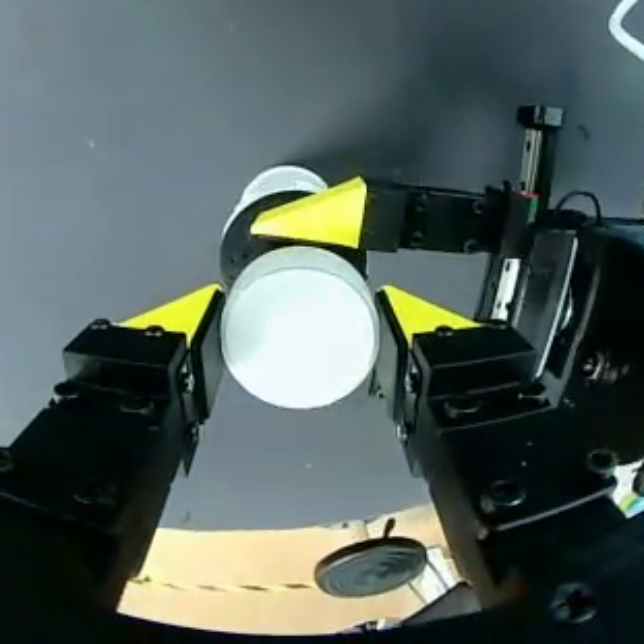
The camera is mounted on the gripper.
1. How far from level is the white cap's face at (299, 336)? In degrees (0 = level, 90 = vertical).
10 deg
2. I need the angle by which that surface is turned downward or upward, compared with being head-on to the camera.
Down by 17 deg
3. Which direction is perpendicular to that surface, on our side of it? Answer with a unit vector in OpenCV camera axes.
x=0.04, y=0.26, z=-0.97
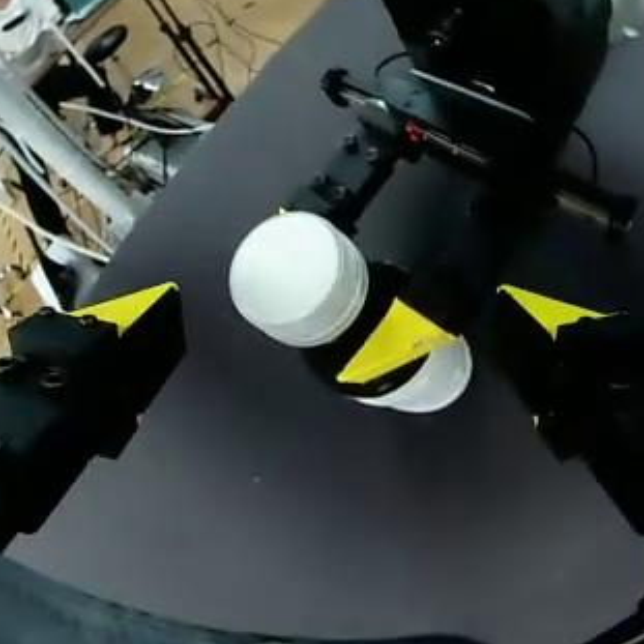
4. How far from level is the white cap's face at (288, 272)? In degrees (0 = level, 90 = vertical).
7 deg
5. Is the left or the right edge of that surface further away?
Left
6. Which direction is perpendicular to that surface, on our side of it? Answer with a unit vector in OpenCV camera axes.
x=-0.37, y=-0.19, z=-0.91
